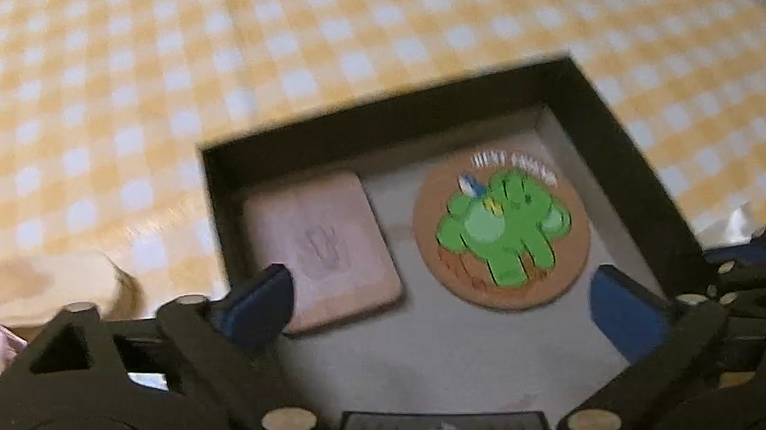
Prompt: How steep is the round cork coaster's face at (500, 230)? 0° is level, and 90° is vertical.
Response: 2°

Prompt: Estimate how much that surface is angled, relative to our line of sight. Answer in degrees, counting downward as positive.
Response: -25

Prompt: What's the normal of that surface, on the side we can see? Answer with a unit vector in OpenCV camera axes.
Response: x=0.03, y=-0.44, z=-0.90

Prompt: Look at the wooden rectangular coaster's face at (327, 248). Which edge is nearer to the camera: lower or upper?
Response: lower

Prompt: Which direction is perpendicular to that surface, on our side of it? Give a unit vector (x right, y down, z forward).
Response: x=0.07, y=-0.42, z=-0.91

